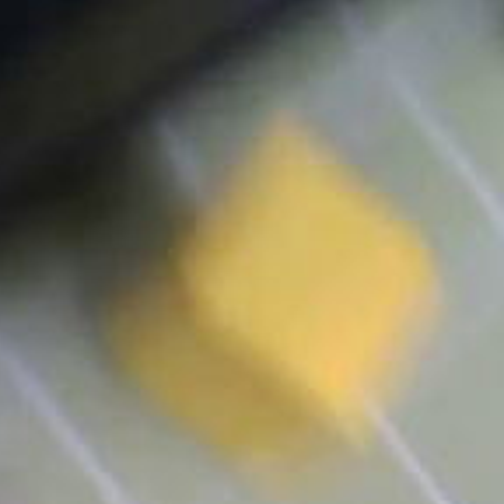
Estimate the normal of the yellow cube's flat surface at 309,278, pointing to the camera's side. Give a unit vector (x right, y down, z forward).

(0.39, -0.29, -0.88)

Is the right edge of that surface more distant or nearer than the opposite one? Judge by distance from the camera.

more distant

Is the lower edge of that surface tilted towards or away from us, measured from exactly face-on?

towards

